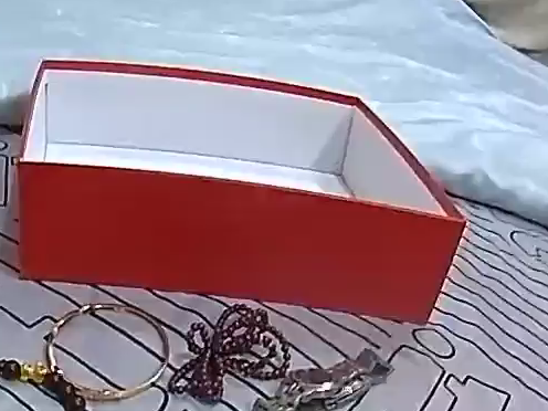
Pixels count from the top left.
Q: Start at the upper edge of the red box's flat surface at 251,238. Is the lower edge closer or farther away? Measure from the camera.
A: Farther away
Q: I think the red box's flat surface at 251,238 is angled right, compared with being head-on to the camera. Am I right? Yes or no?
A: Yes
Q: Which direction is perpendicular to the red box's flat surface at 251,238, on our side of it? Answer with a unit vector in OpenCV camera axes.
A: x=0.19, y=0.48, z=-0.86
